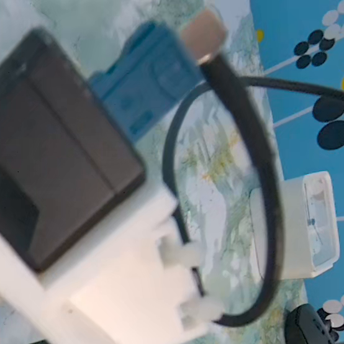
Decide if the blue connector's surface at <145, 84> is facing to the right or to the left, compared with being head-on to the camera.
To the right.
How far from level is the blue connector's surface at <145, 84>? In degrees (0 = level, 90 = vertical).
46 degrees.
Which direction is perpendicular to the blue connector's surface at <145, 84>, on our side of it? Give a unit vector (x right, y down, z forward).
[0.39, 0.05, -0.92]
